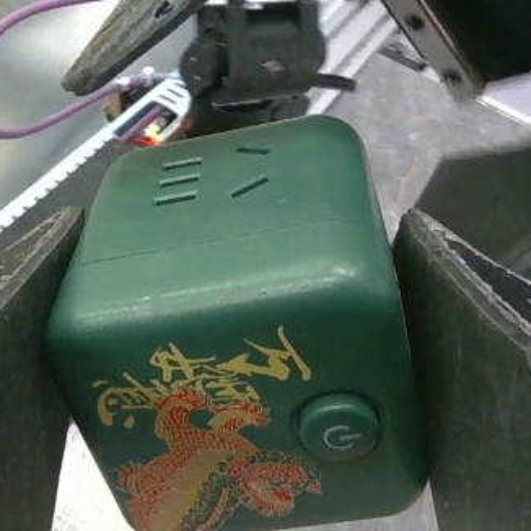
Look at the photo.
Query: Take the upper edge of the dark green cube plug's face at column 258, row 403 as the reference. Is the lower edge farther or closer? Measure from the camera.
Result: Farther.
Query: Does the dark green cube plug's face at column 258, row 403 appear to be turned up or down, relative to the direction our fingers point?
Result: Up.
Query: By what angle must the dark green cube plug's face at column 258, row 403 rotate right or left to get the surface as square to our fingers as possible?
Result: 0°.
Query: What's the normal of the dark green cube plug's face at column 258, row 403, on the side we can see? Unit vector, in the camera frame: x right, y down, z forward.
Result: x=0.01, y=0.52, z=-0.86
